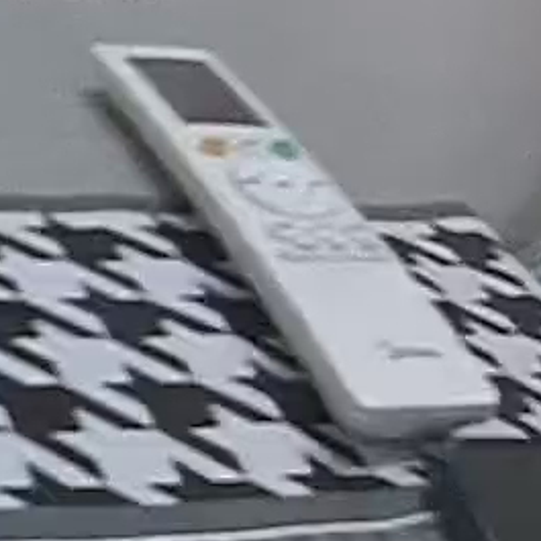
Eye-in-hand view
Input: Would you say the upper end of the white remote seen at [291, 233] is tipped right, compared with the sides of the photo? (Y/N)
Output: N
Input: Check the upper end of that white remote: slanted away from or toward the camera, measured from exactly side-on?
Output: Away from the camera.
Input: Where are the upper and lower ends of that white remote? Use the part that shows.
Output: [119, 22] and [441, 458]
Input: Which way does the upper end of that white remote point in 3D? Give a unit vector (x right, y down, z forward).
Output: (-0.42, -0.56, 0.72)
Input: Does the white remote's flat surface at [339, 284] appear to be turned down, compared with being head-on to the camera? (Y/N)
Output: N
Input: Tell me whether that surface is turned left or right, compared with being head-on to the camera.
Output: Right.
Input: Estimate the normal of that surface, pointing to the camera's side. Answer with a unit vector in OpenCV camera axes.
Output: (0.29, -0.82, -0.49)
